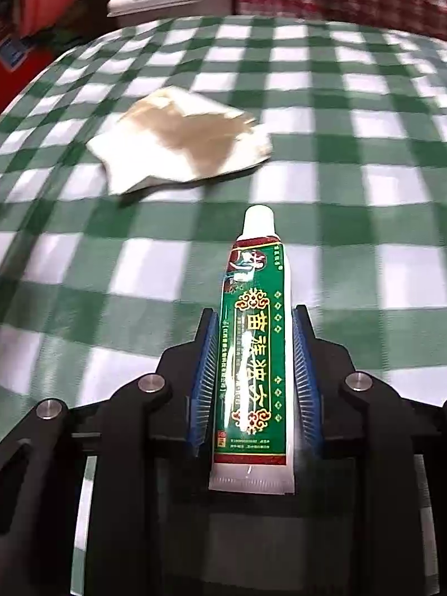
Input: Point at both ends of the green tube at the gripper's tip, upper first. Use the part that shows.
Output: 257,205 and 251,494
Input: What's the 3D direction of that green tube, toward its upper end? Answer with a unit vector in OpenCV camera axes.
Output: x=0.07, y=-0.89, z=0.45
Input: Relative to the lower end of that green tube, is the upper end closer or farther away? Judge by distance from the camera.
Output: farther away
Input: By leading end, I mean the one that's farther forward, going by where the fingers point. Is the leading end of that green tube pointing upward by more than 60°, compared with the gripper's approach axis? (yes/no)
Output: no
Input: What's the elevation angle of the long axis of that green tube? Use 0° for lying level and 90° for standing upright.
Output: 1°
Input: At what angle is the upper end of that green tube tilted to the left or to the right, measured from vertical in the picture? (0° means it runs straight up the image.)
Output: 1° right
